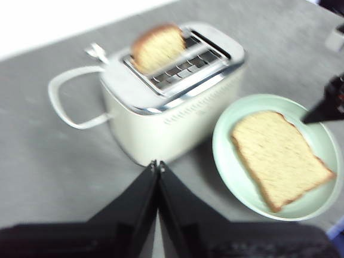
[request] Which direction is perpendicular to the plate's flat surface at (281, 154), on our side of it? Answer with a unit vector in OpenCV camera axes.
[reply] x=-0.04, y=-0.44, z=-0.90
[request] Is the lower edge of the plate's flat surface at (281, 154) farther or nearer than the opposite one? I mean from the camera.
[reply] Nearer
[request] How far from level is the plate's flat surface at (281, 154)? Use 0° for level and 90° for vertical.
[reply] 12°
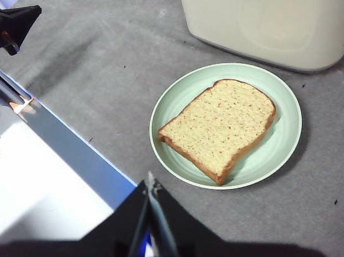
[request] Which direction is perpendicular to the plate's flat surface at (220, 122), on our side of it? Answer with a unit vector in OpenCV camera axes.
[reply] x=-0.22, y=-0.53, z=-0.82
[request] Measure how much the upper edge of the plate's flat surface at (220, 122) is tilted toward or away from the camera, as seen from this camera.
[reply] Away from the camera by 33°
